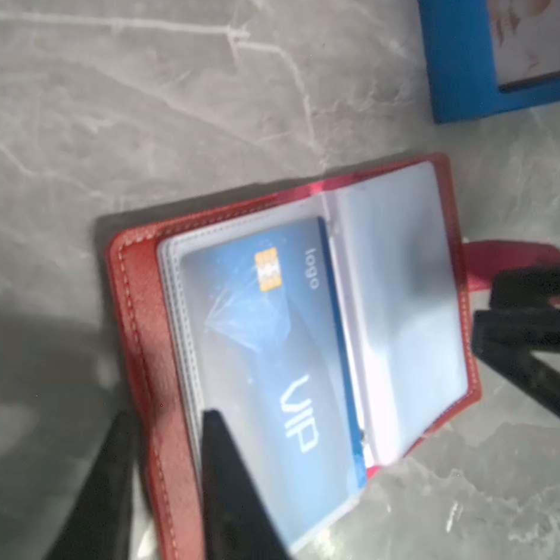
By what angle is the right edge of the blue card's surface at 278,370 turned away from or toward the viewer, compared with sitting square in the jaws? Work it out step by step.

Normal (right, down, forward): (0.68, 0.11, -0.72)
Line between the fingertips: (0.96, -0.03, 0.27)
Result: away by 27°

